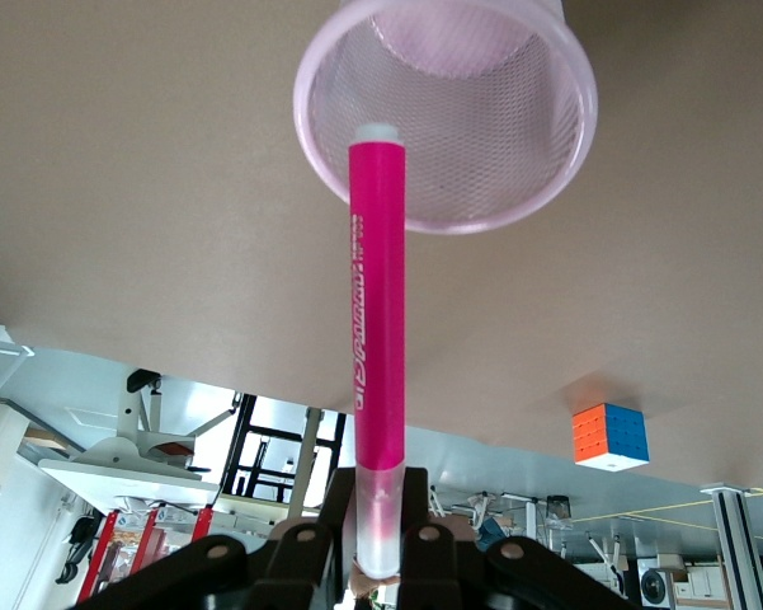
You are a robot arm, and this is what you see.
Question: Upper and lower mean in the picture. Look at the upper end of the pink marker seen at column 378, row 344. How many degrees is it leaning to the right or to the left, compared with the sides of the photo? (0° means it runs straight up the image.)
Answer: Left by 1°

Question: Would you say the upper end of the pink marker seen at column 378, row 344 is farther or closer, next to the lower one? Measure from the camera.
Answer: Closer

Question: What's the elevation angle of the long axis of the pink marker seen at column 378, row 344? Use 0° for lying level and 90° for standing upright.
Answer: 45°

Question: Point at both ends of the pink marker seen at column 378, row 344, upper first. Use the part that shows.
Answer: column 376, row 123 and column 380, row 577

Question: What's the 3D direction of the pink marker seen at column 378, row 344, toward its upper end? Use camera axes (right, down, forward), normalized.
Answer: x=-0.01, y=-0.97, z=-0.23

